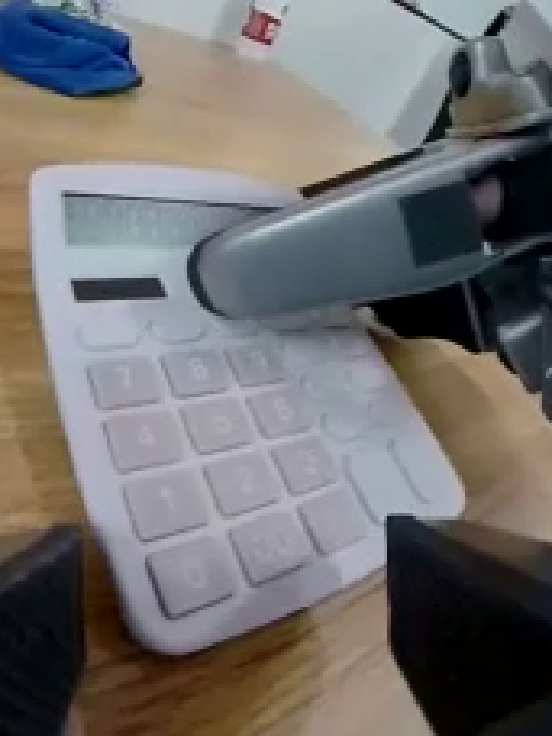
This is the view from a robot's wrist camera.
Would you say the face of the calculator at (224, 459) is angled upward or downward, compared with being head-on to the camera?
Up.
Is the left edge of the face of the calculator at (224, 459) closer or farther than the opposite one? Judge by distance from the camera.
Closer.
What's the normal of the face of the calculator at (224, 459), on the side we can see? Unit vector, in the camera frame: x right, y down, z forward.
(0.43, -0.54, -0.72)
